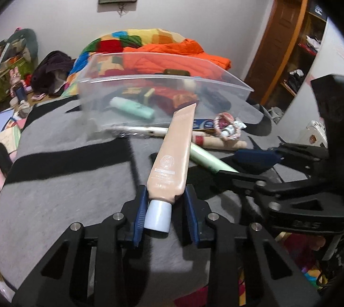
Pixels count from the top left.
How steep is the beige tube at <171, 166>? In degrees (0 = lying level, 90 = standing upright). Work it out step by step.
Ends: lower <153, 231>; upper <188, 101>
Axis, upper to lower (right, down, forward): (-0.21, 0.73, -0.65)
Up: (0.18, -0.65, -0.73)
Result: 2 degrees
